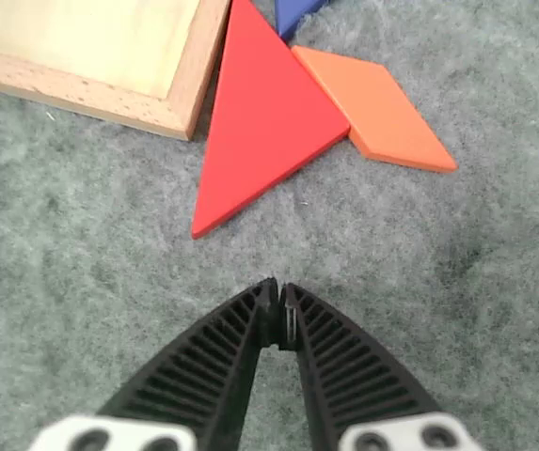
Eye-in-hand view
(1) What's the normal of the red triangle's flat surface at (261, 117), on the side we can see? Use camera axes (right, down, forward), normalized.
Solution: (0.10, -0.19, -0.98)
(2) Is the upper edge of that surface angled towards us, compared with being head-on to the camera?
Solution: no
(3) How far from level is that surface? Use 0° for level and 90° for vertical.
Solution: 2°
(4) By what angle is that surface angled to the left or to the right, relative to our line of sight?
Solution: 6° right
